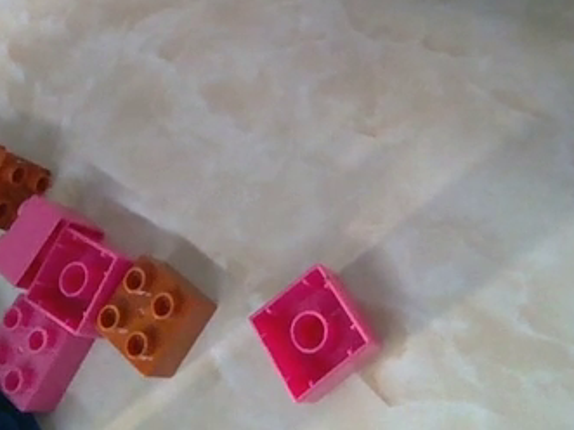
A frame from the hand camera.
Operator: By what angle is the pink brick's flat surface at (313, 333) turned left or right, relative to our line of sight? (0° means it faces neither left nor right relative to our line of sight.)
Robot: left by 12°
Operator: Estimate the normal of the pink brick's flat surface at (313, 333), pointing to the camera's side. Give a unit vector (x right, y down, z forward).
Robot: (-0.24, -0.24, -0.94)
